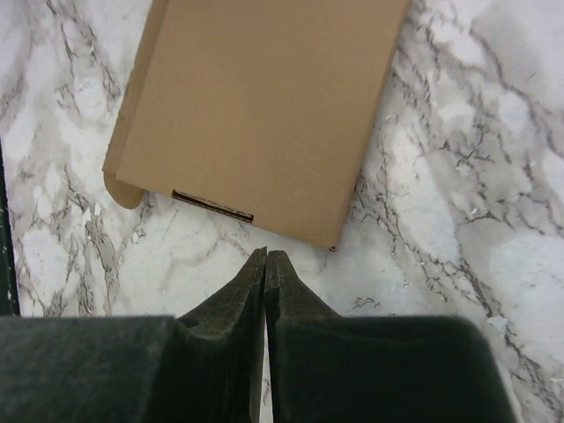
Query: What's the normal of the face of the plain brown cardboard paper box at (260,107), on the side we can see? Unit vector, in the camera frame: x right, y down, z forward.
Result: (-0.28, -0.06, -0.96)
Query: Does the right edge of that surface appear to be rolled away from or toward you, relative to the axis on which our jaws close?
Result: Toward me.
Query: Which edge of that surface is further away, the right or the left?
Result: The left edge.
